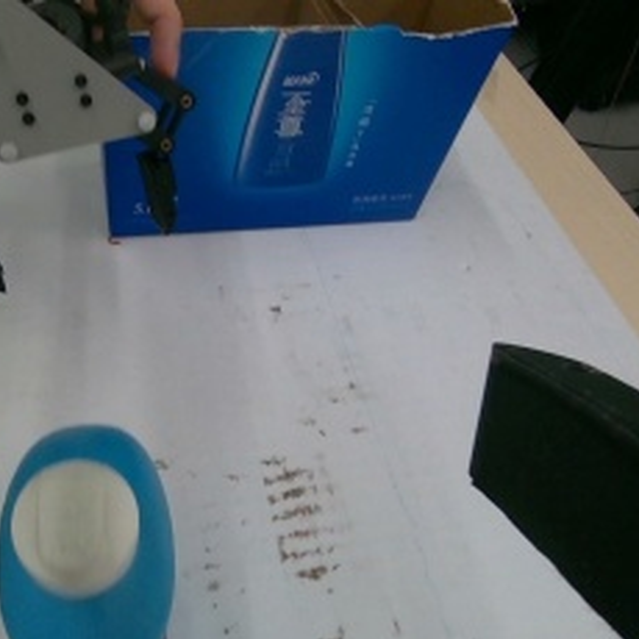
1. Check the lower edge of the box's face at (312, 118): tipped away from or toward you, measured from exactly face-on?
Away from me
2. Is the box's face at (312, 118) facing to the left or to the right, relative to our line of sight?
To the right
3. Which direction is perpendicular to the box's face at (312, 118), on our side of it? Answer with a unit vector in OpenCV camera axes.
(0.24, 0.81, -0.54)
